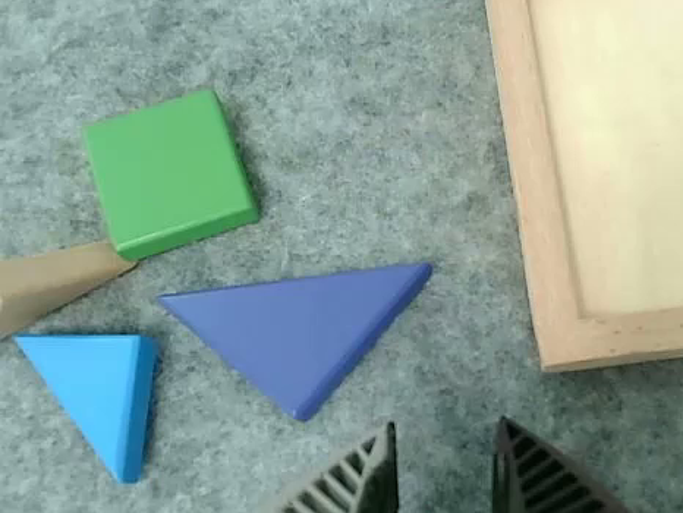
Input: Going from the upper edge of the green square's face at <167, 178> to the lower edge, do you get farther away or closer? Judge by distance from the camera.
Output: closer
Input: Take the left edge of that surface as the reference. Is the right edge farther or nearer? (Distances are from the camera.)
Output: nearer
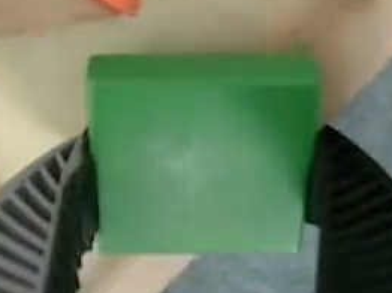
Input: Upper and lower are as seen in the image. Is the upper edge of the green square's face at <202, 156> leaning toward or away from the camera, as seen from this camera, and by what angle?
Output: toward by 35 degrees
